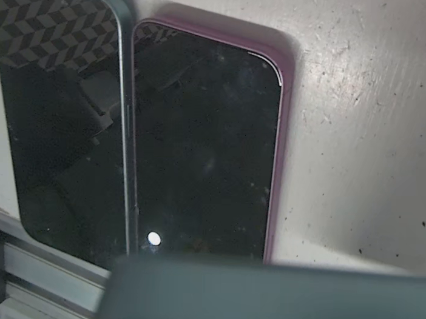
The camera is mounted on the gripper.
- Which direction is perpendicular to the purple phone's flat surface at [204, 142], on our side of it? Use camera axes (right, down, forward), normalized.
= x=-0.49, y=0.50, z=-0.71
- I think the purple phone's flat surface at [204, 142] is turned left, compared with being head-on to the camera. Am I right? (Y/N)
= Y
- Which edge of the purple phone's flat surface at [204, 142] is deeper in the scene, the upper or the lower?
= Lower.
